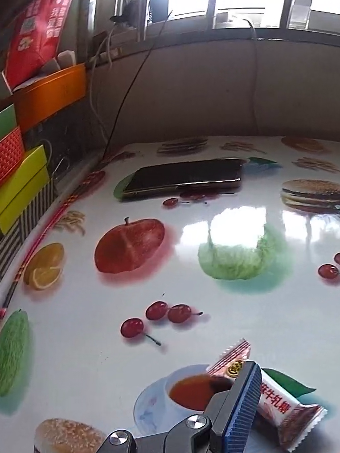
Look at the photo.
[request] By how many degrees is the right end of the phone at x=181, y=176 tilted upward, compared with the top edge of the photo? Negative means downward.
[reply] 8
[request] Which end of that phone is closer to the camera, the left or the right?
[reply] the right end
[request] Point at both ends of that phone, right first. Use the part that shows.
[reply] x=242, y=171 and x=120, y=187
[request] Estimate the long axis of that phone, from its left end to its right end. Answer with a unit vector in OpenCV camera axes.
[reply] (0.96, -0.09, -0.27)
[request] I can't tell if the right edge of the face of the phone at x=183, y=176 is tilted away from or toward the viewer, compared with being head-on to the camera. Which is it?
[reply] toward the viewer
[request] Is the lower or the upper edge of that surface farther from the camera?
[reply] the upper edge
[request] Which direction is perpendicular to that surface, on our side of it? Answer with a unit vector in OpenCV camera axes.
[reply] (-0.24, -0.77, -0.59)
